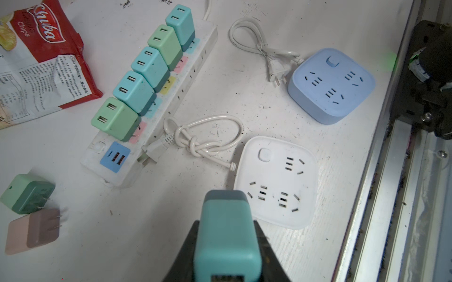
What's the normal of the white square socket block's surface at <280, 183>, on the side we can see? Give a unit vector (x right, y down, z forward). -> [-0.07, -0.32, -0.95]
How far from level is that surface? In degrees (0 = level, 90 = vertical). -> 1 degree
